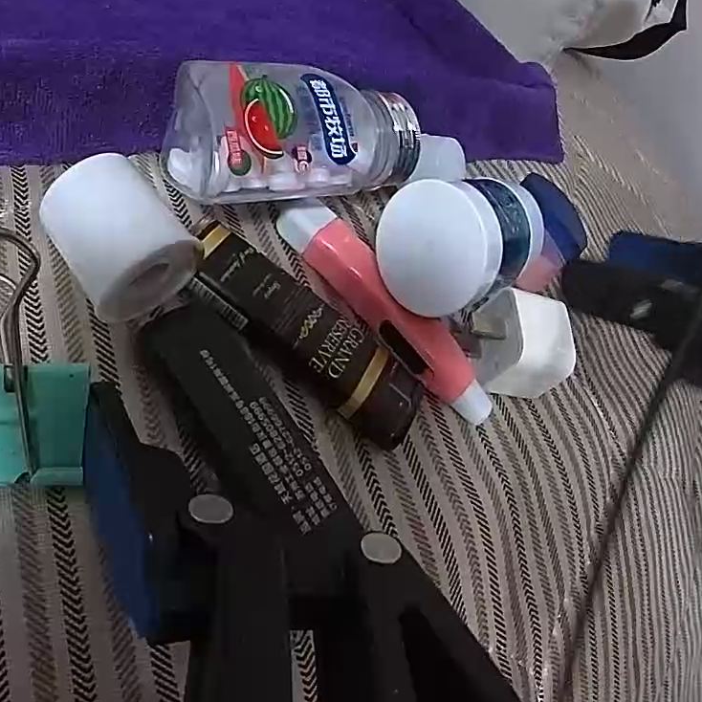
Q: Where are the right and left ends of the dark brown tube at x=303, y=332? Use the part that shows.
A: x=412, y=428 and x=189, y=240
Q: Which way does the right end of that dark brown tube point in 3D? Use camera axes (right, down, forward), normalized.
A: [0.77, 0.62, 0.12]
